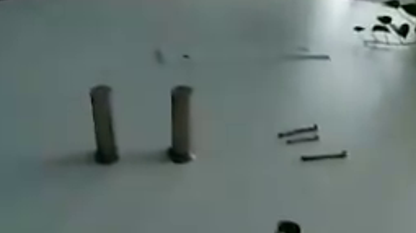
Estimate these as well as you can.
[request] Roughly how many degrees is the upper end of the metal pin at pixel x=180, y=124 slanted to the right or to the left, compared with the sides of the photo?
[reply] to the right by 1°
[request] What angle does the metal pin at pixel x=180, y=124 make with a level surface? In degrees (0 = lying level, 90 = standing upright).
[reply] 88°
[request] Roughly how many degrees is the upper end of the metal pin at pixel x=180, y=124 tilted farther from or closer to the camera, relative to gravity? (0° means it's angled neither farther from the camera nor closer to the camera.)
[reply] farther from the camera by 2°
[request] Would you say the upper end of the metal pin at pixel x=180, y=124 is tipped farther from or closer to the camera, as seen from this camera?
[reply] closer to the camera
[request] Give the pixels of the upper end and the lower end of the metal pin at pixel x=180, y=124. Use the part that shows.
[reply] x=181, y=87 and x=181, y=162
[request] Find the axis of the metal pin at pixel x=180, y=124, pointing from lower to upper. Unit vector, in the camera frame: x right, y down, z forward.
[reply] [0.05, -0.87, -0.50]
